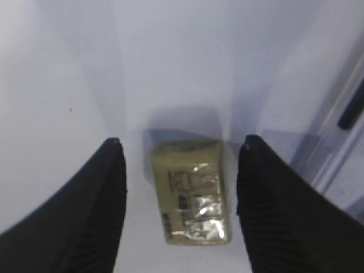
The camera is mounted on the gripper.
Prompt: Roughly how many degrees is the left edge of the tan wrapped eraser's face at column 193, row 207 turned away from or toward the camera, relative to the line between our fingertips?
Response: 13° away

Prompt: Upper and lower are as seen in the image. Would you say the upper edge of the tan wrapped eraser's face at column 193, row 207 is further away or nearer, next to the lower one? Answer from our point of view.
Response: nearer

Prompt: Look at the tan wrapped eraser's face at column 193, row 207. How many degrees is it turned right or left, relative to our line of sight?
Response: 12° left

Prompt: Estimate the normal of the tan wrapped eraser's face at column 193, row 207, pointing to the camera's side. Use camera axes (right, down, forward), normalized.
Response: x=-0.20, y=0.38, z=-0.90

